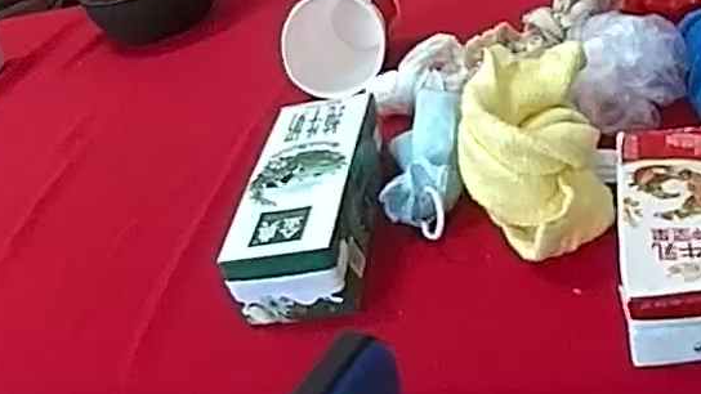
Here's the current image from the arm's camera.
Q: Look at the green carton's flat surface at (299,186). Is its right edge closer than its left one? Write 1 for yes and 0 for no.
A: 1
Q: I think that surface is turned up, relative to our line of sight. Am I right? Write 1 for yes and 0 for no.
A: 1
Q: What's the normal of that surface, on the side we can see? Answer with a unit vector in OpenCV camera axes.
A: (-0.29, -0.79, -0.53)
